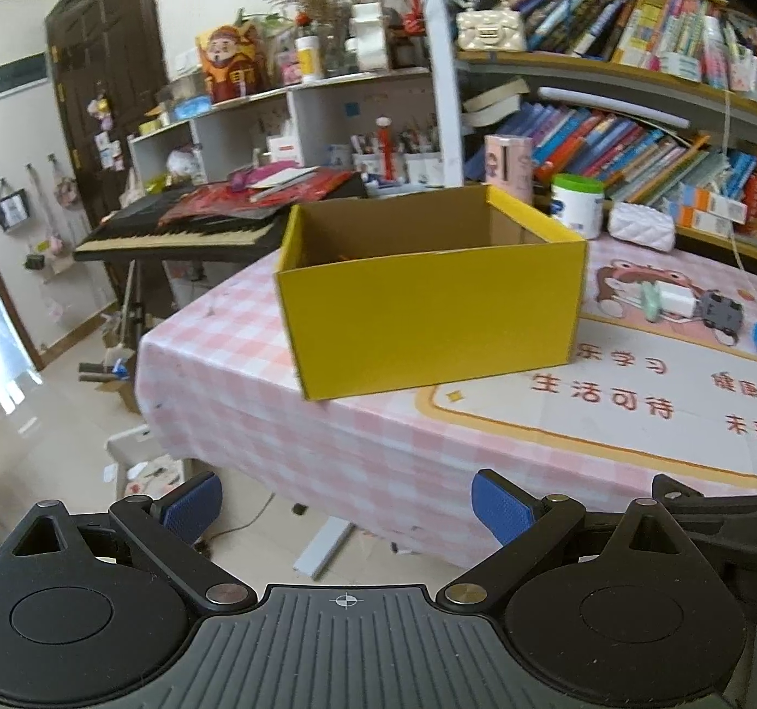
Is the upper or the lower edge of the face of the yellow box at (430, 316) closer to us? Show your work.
Normal (right, down, forward): [0.12, 0.57, -0.82]
Result: the upper edge

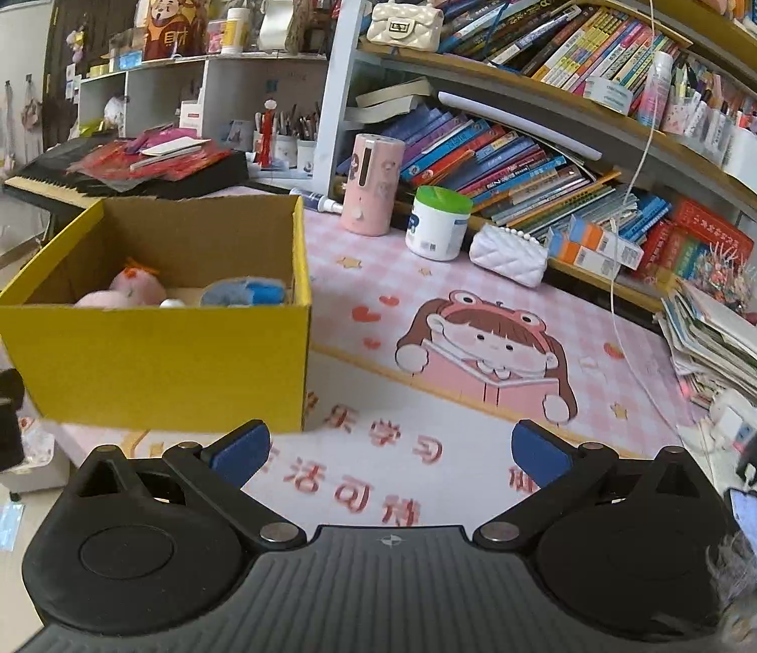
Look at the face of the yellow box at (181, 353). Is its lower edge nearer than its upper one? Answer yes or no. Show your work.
Normal (right, down, forward): [0.20, 0.61, -0.77]
Result: no

